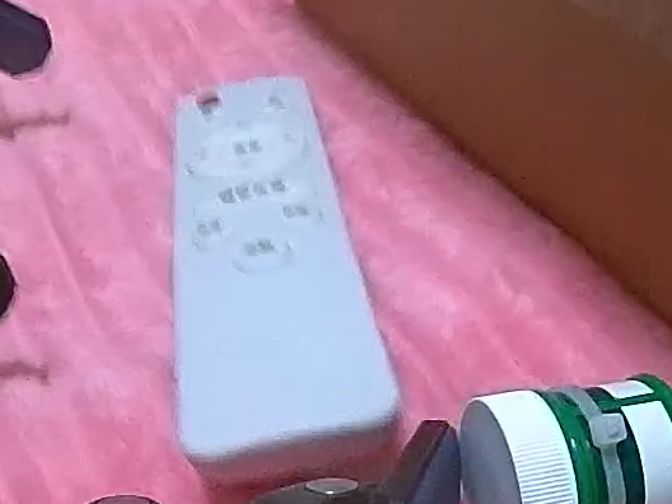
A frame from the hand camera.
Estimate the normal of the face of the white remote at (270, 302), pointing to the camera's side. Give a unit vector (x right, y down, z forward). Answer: x=-0.16, y=-0.80, z=-0.57
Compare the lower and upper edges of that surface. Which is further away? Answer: upper
